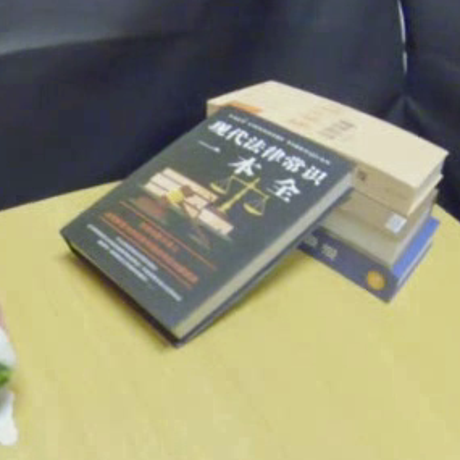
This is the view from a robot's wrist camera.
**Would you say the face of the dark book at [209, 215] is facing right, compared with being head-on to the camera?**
no

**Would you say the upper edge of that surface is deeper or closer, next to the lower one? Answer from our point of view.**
deeper

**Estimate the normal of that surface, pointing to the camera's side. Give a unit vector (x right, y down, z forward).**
x=-0.11, y=-0.59, z=-0.80

